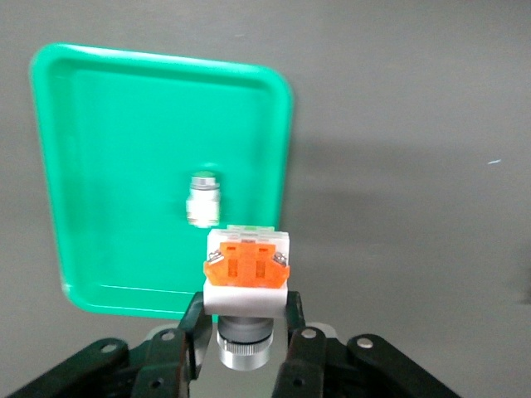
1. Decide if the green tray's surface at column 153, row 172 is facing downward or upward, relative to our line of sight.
down
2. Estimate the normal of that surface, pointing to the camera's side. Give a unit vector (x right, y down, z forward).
x=0.01, y=0.36, z=-0.93
